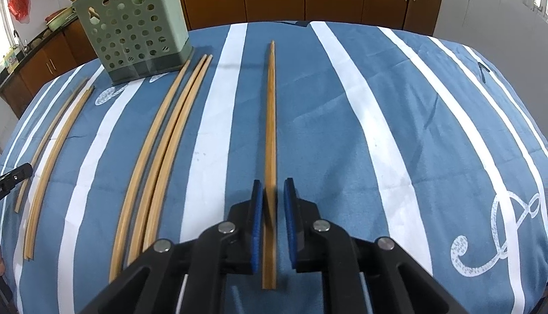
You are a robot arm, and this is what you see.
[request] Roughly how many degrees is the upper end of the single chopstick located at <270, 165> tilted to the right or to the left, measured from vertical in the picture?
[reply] right by 1 deg
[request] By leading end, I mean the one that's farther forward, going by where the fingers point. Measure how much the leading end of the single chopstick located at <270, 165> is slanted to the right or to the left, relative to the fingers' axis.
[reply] 0 deg
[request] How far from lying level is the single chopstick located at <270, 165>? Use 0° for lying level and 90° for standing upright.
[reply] 0 deg
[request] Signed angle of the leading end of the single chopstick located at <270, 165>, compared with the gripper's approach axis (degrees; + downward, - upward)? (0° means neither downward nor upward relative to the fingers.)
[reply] -36
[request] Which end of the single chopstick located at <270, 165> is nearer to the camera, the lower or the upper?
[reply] lower
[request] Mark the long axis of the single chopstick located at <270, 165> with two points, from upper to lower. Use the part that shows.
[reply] <272, 40> and <269, 289>
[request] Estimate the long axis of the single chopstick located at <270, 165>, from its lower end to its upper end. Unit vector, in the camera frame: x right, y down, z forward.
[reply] x=0.00, y=-0.83, z=0.56
